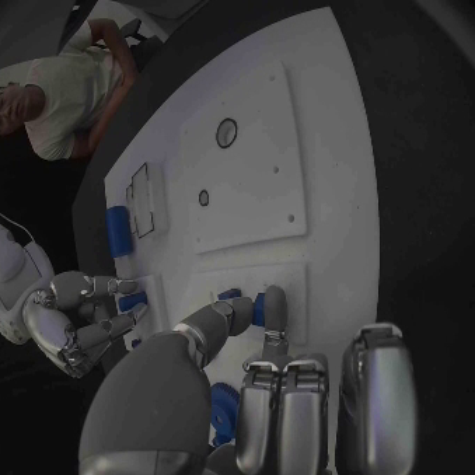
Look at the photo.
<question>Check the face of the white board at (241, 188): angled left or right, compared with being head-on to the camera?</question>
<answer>Left.</answer>
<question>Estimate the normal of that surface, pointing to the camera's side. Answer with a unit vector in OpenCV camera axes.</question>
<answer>[-0.54, -0.01, -0.84]</answer>
